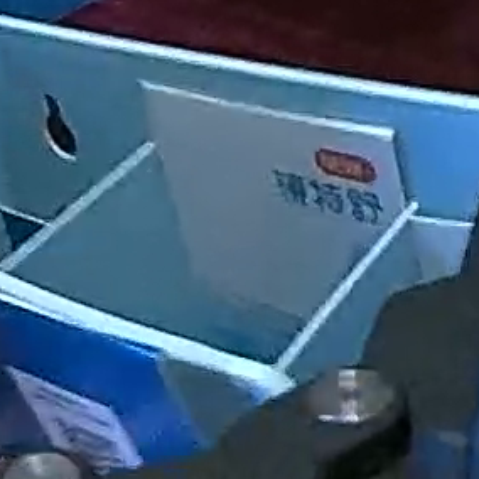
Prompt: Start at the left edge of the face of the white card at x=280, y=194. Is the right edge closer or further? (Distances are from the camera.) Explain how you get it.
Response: Normal (right, down, forward): (-0.59, 0.52, -0.62)
Result: Closer

